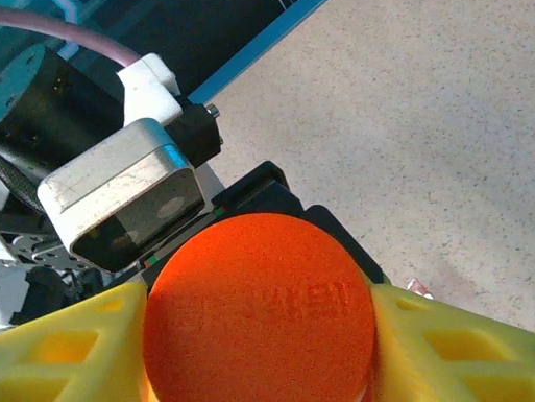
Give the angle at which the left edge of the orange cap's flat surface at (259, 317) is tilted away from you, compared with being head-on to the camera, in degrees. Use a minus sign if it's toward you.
1
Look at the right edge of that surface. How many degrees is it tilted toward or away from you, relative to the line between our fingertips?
0 deg
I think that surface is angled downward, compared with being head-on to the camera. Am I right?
no
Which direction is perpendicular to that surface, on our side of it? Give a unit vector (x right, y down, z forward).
[0.01, -0.48, -0.88]
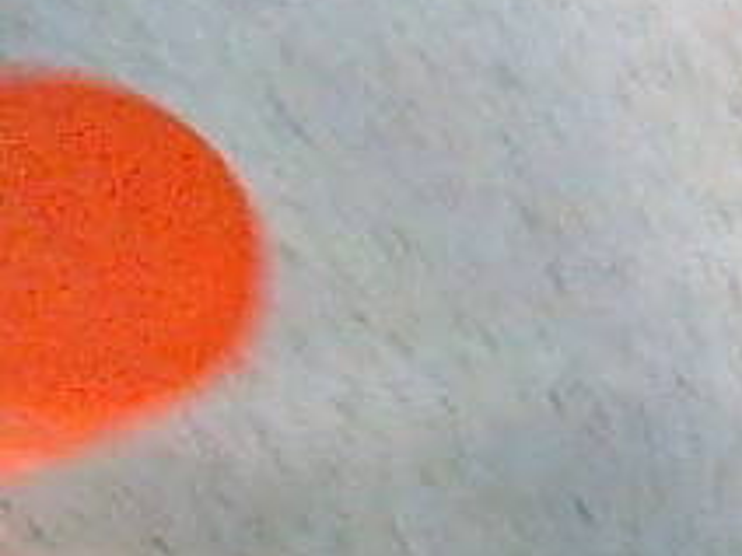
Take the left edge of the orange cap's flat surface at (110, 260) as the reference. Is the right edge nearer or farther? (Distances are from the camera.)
farther
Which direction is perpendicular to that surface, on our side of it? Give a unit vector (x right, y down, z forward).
[0.55, -0.25, -0.80]
